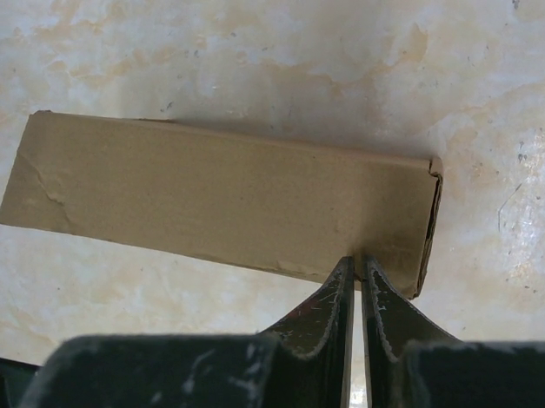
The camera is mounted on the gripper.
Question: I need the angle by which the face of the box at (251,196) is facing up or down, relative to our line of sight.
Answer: 3° down

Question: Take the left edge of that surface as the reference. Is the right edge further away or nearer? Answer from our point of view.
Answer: nearer

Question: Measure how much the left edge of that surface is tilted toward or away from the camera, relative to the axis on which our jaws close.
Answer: 8° away from the camera

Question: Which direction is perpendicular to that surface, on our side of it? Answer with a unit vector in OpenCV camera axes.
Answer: (-0.36, 0.06, -0.93)

